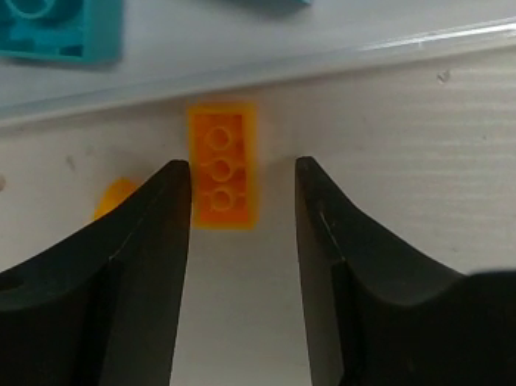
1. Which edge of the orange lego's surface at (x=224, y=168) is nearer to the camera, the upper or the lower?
the upper edge
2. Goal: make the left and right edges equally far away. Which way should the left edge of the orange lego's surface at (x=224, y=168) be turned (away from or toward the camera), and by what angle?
turn it toward the camera by 5 degrees
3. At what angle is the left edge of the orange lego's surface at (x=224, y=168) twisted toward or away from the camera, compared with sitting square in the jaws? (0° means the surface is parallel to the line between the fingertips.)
away from the camera by 1 degree
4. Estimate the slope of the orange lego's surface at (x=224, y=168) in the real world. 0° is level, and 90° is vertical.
8 degrees
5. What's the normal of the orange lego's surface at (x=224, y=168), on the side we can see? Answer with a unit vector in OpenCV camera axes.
[-0.03, 0.27, -0.96]
